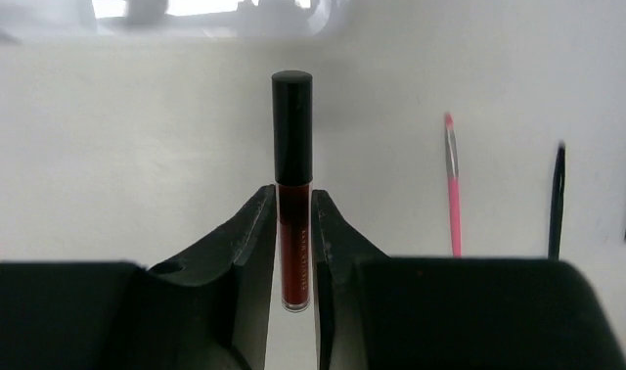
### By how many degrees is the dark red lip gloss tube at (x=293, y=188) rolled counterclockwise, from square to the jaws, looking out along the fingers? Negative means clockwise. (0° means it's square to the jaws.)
0

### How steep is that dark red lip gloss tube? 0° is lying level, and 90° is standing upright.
7°

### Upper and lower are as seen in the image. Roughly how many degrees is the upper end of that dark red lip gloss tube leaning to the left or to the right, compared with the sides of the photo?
left by 1°

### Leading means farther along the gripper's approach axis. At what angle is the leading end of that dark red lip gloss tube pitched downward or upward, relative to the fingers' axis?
up by 66°

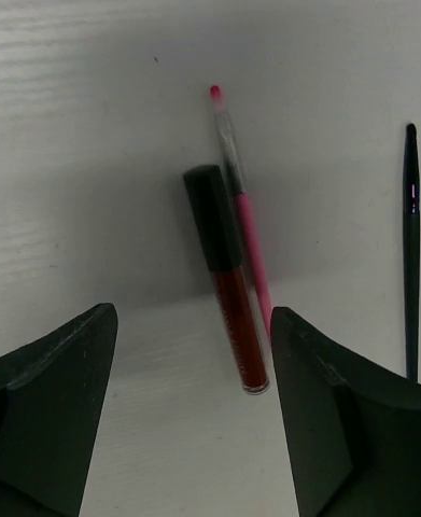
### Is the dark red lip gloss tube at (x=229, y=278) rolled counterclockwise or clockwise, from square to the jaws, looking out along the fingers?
CCW

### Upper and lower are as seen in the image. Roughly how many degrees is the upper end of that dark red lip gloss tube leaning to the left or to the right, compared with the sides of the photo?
left by 14°

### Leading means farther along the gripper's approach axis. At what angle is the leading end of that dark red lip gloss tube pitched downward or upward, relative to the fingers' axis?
up by 68°

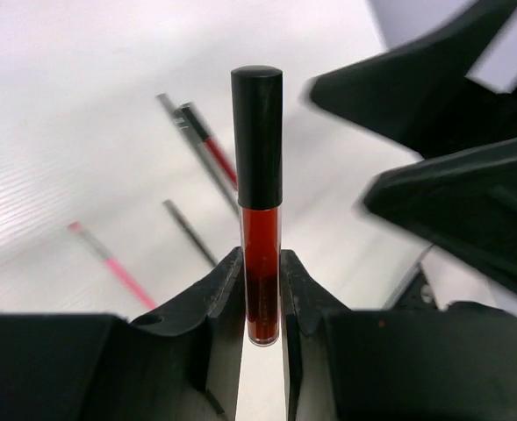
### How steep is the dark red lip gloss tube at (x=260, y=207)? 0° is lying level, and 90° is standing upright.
29°

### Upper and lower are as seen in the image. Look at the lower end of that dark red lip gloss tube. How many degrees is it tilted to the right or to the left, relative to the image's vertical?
right by 1°

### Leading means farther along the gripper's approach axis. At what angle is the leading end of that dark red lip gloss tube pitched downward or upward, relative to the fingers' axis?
up by 72°

